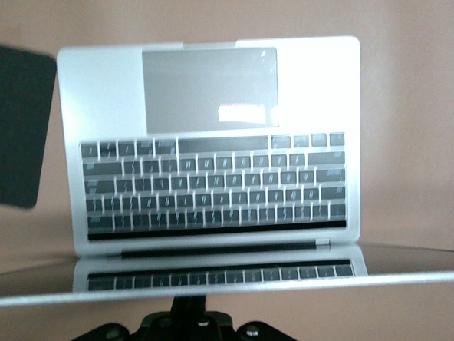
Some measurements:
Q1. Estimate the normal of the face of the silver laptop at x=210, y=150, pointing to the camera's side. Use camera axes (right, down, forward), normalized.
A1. (0.08, 0.03, -1.00)

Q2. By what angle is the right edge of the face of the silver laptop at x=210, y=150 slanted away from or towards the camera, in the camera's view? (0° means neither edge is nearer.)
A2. 1 deg away

